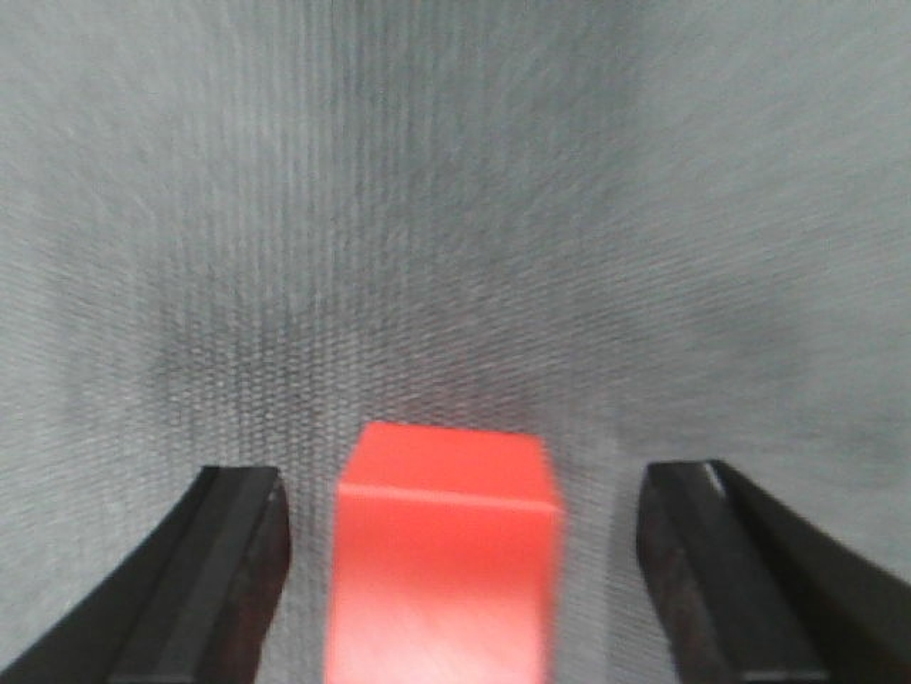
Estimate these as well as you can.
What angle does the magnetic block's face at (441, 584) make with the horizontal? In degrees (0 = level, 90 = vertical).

7°

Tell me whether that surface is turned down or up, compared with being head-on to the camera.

down

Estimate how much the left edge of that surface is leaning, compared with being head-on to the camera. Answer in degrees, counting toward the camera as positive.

-6

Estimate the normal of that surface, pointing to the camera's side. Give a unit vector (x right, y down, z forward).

[-0.07, 0.09, -0.99]

